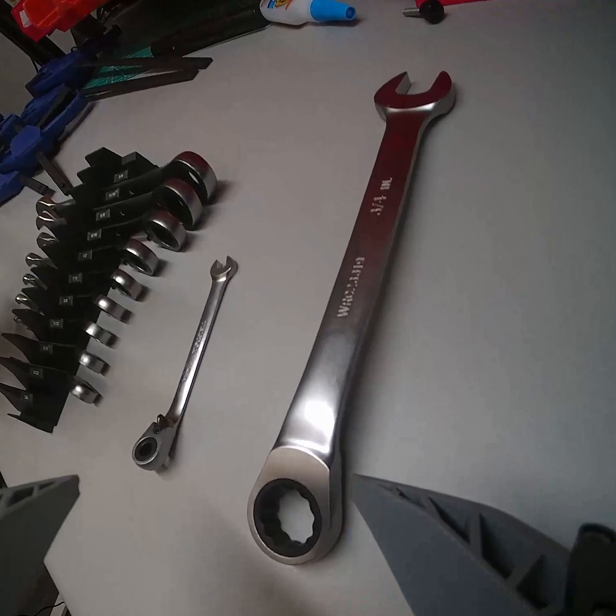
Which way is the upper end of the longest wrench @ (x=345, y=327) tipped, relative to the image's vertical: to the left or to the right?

right

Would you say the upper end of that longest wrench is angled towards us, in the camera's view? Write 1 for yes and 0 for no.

0

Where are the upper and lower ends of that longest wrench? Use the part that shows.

(x=414, y=66) and (x=271, y=558)

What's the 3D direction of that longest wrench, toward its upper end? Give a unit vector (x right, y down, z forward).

x=0.28, y=-0.87, z=0.41

